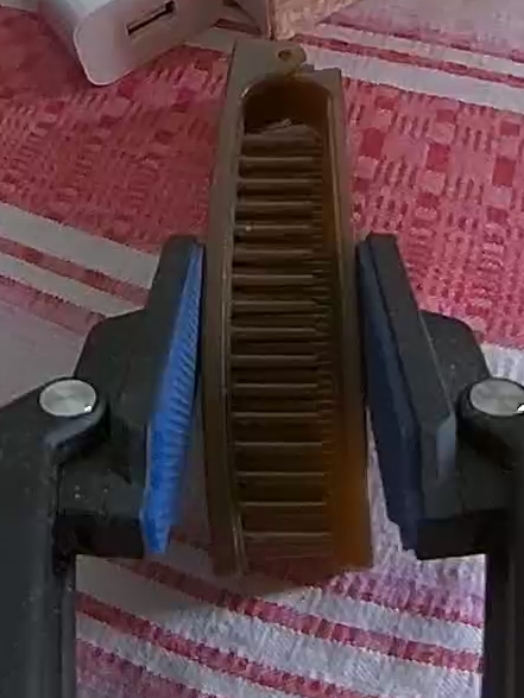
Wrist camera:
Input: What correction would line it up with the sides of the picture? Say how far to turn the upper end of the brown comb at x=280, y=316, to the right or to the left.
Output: turn it 1° right
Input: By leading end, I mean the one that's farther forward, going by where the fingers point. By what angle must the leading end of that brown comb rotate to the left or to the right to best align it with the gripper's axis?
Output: turn it 1° right
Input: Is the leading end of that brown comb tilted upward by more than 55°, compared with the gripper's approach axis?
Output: no
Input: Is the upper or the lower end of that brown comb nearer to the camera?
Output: lower
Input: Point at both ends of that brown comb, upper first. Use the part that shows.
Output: x=273, y=43 and x=286, y=584
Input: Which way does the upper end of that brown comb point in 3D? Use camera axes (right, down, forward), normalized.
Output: x=-0.01, y=-0.93, z=0.36
